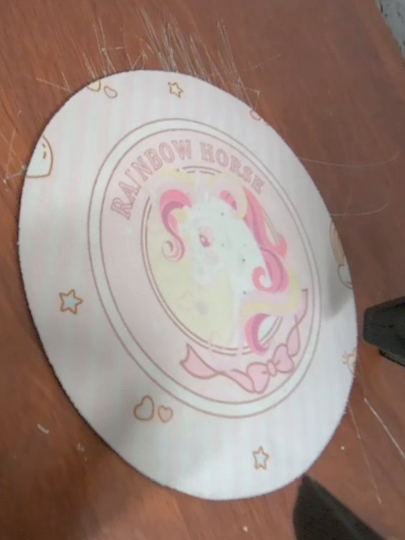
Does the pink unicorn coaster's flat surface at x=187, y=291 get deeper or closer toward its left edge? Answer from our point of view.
Closer.
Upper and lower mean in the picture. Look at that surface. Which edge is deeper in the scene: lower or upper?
Upper.
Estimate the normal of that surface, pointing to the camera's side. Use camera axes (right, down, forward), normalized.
[0.62, -0.28, -0.74]
